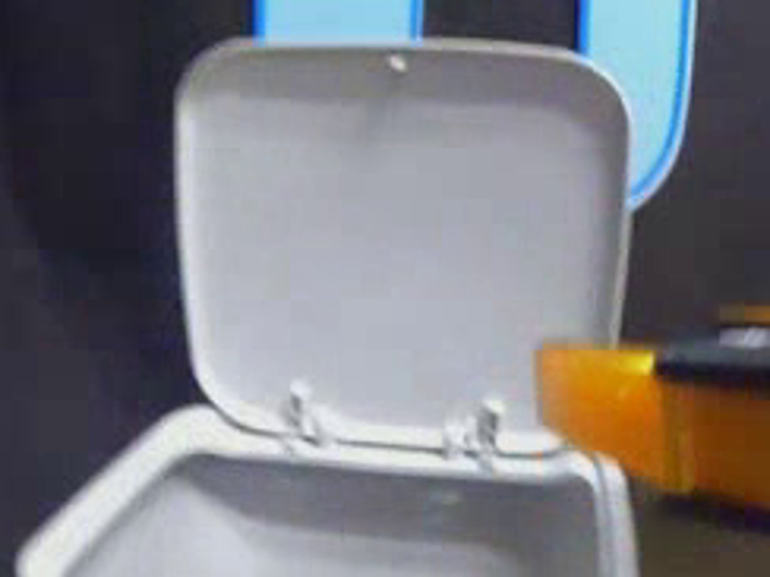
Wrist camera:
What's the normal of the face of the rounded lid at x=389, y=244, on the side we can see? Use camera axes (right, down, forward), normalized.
(-0.19, 0.31, -0.93)

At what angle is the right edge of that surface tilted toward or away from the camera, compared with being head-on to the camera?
11° toward the camera

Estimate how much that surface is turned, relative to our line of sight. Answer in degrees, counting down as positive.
16

